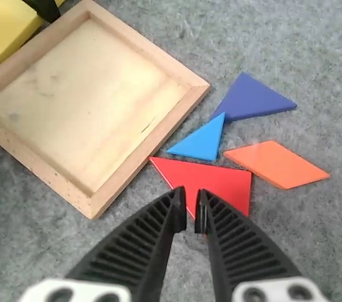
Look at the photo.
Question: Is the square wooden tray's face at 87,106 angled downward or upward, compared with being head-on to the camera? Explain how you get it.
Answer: Normal (right, down, forward): x=-0.04, y=-0.33, z=-0.94
Result: Upward

